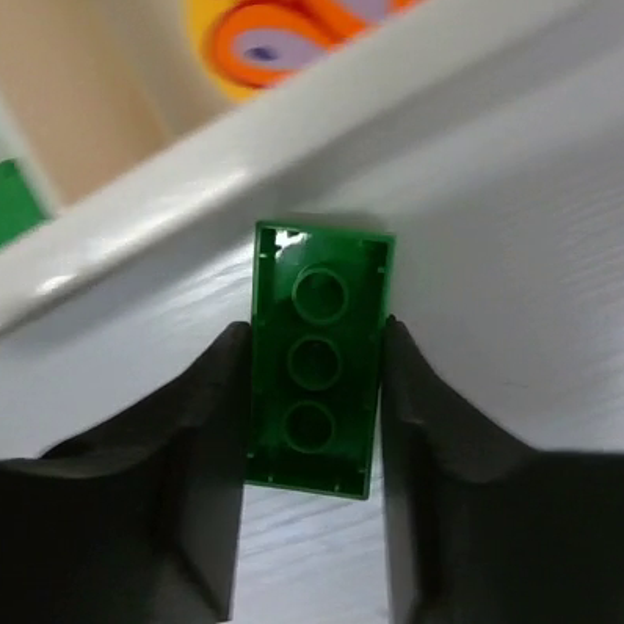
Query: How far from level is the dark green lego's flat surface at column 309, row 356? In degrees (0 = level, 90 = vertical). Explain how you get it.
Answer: Normal (right, down, forward): (-0.06, 0.19, -0.98)
Up: (-0.15, 0.23, -0.96)
Result: 6 degrees
